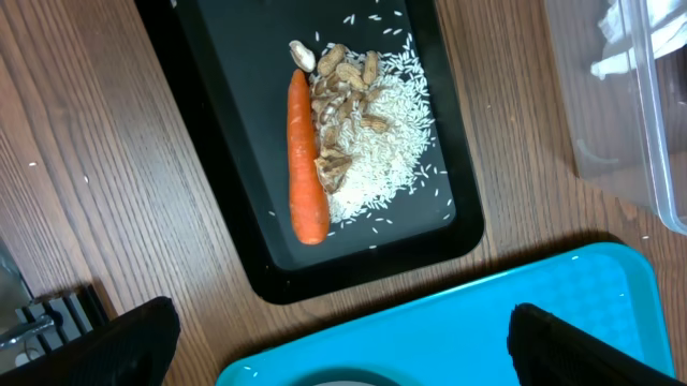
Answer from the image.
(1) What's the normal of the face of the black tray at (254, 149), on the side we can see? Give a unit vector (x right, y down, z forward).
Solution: x=-0.02, y=0.24, z=-0.97
